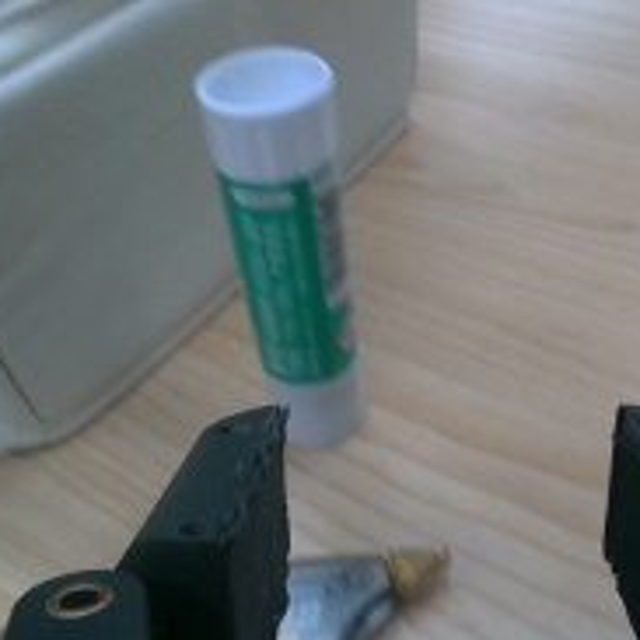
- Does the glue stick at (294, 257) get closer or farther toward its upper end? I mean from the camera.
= Closer
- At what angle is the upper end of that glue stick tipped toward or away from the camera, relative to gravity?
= 1° away
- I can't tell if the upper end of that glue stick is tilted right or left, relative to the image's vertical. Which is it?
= Left
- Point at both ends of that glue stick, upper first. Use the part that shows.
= (257, 47) and (327, 446)
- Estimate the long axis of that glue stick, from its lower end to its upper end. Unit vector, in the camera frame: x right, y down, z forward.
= [-0.11, -0.75, -0.65]
